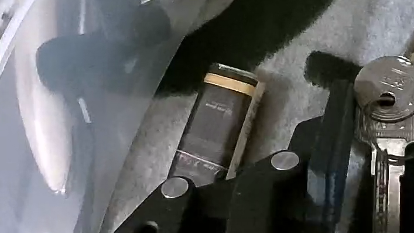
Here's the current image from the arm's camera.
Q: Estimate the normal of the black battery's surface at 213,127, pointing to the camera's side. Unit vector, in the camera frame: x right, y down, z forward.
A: x=-0.35, y=-0.29, z=-0.89
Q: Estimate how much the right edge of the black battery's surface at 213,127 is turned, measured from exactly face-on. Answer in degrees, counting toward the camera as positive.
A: 20
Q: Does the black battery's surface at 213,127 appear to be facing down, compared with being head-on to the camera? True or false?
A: False
